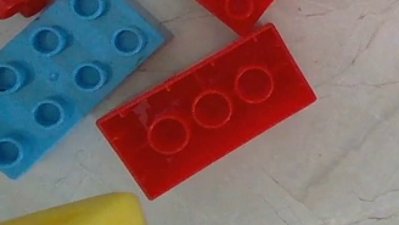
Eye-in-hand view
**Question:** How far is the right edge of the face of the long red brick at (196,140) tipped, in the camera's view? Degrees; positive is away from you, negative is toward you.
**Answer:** -7

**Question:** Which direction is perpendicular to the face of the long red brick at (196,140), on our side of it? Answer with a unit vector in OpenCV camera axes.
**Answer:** x=-0.11, y=0.14, z=-0.98

